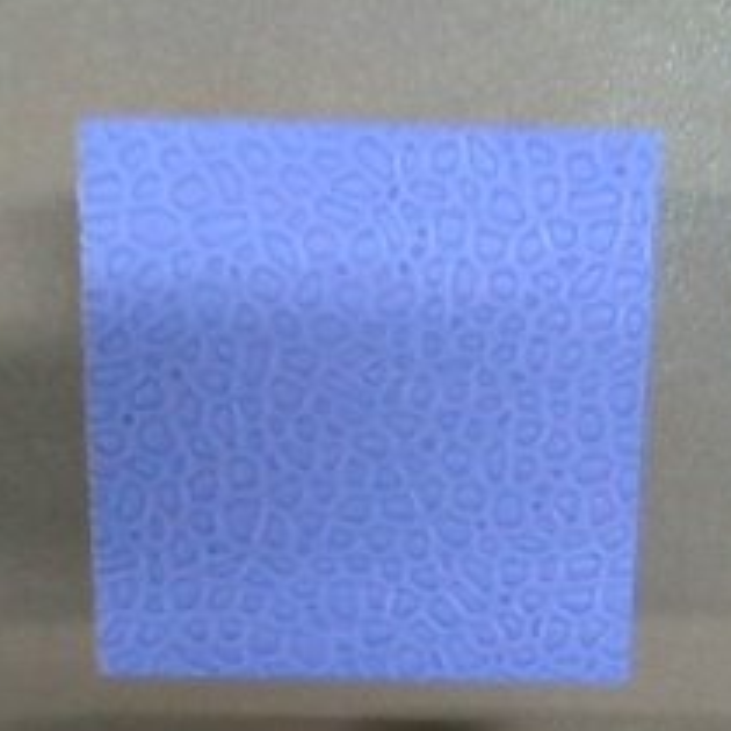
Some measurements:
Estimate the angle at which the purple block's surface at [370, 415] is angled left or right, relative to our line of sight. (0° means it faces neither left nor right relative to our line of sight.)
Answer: 2° left
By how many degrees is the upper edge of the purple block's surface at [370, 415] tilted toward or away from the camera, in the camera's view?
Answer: 5° toward
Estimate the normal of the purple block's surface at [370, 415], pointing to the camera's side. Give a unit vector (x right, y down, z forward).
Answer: x=-0.03, y=0.06, z=-1.00
